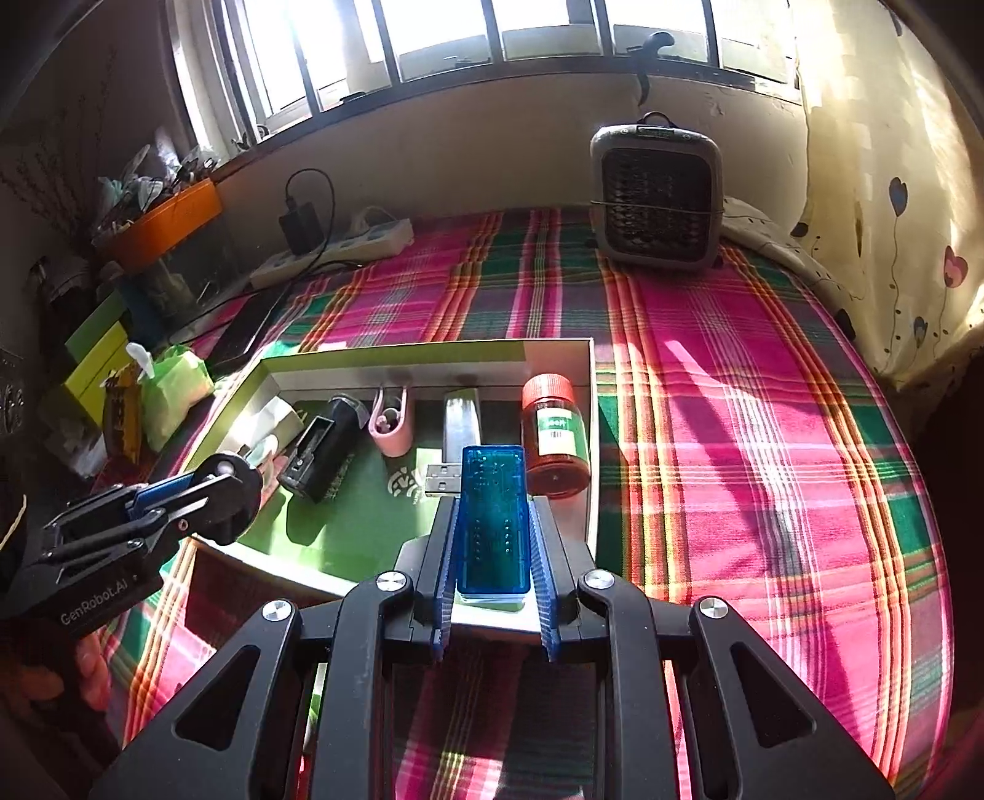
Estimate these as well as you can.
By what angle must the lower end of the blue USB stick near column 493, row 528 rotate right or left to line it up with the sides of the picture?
Turn it right by 1 degree.

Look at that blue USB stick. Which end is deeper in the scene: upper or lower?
The upper end.

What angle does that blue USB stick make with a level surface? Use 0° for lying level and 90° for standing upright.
10 degrees.

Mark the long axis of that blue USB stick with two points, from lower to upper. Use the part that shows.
column 492, row 610 and column 494, row 445

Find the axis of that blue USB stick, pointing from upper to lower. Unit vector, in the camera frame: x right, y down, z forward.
x=-0.01, y=0.83, z=-0.56

